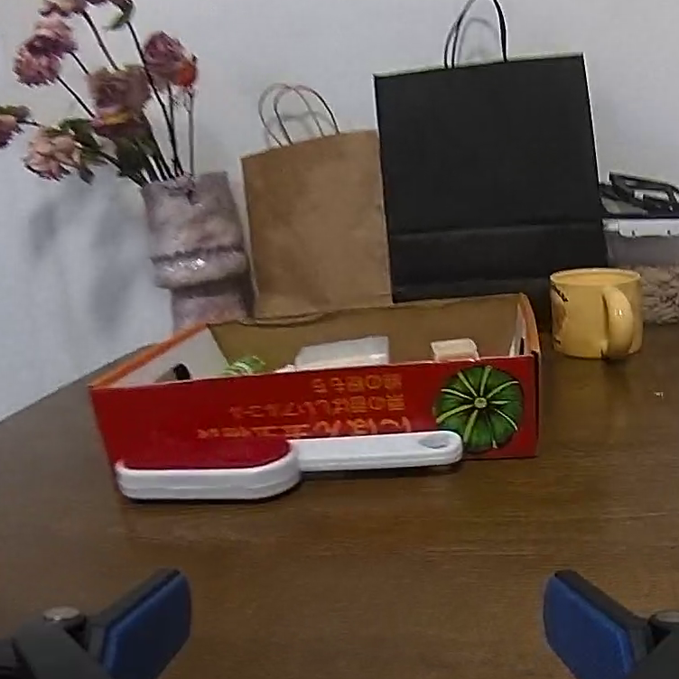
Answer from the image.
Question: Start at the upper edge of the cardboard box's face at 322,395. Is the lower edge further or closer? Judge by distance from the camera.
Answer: Further.

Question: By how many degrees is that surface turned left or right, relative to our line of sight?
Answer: Left by 14 deg.

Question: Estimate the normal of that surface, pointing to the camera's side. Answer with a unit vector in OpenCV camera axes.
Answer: [-0.21, 0.25, -0.95]

